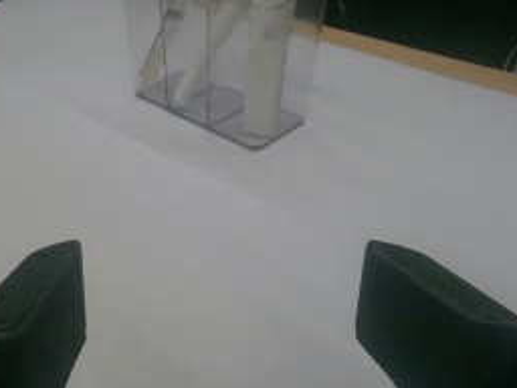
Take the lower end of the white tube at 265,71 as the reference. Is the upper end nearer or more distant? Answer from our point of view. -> Nearer.
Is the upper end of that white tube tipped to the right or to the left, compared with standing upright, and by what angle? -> 0 deg.
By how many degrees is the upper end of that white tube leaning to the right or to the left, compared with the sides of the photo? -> 7 deg to the right.
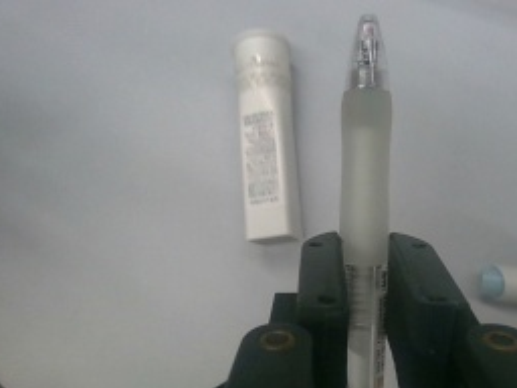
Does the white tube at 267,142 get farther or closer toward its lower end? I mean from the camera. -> Closer.
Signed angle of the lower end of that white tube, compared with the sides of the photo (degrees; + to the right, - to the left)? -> 4
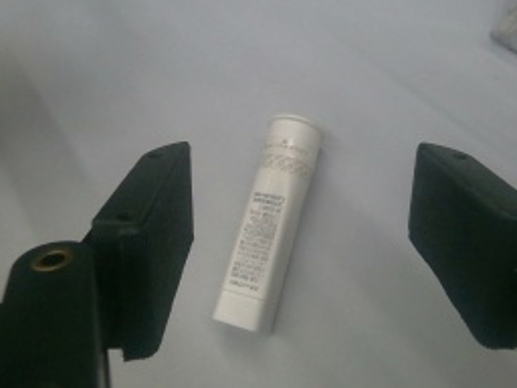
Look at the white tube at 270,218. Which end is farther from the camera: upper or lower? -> The upper end.
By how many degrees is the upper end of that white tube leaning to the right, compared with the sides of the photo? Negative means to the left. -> 16
